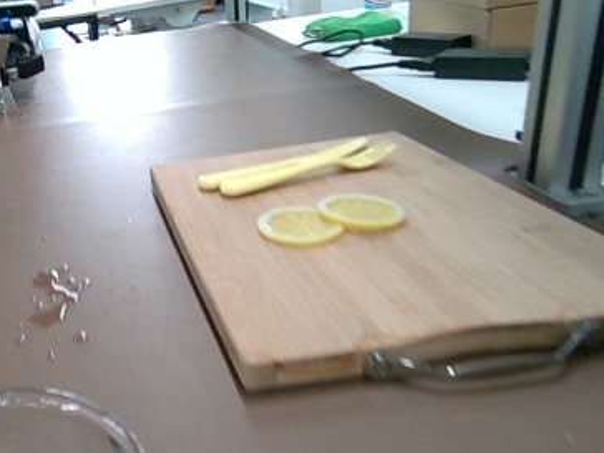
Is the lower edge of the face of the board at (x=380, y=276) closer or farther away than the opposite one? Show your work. Normal (right, down, forward): x=0.00, y=-0.91, z=-0.42
Result: closer
